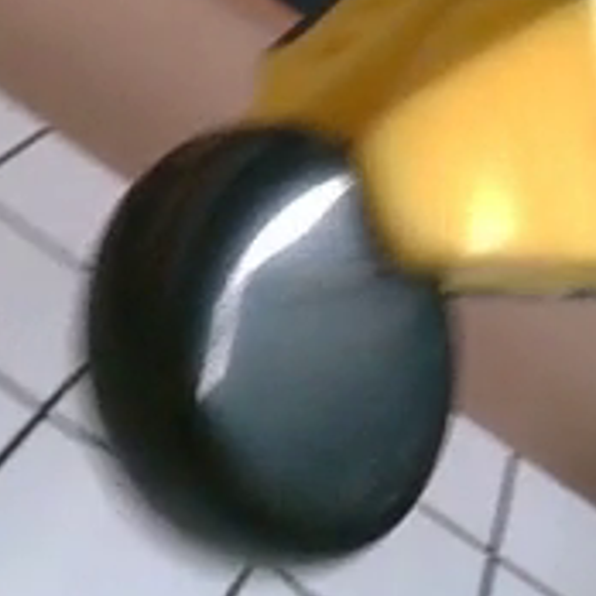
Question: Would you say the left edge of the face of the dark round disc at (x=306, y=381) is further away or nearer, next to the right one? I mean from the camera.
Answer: Nearer

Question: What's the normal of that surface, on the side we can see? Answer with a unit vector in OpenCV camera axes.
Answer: [0.66, -0.02, -0.75]

